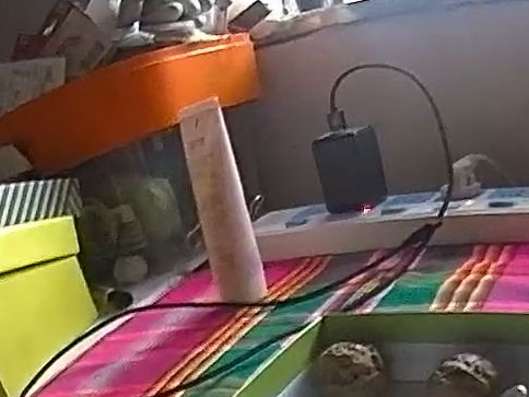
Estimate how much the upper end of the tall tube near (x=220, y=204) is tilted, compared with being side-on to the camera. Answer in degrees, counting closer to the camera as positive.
5
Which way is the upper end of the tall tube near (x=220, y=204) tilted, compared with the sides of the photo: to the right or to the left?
Left.
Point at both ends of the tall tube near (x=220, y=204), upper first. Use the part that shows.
(x=198, y=102) and (x=244, y=307)
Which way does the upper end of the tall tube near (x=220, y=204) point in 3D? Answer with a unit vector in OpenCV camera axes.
[-0.22, -0.97, -0.09]
